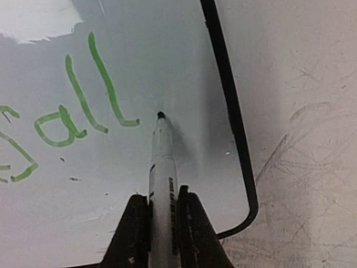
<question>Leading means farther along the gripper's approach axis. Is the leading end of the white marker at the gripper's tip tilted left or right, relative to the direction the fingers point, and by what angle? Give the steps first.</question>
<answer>Ends: upper x=162, y=112; lower x=164, y=267
Axis, lower to upper (right, down, forward): (-0.05, -0.41, 0.91)
Fingers: (-0.05, -0.66, 0.75)
Result: 0 degrees</answer>
